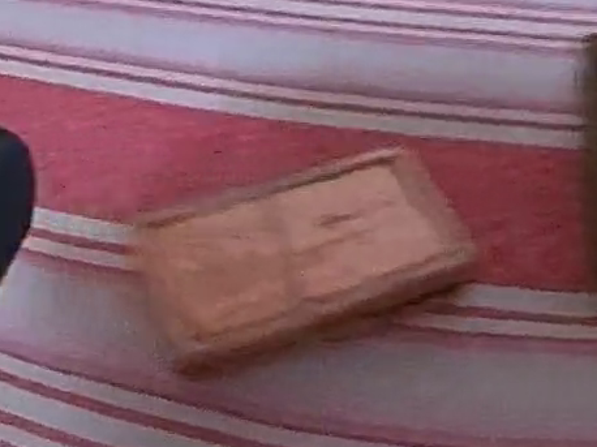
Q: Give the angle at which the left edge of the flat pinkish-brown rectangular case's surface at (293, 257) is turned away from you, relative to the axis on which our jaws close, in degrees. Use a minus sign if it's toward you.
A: -2
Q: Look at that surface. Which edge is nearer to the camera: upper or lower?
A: Lower.
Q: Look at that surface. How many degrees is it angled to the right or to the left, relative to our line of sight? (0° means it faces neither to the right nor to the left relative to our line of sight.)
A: 0°.
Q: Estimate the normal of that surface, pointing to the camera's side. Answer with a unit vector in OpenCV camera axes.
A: [0.00, -0.58, -0.82]
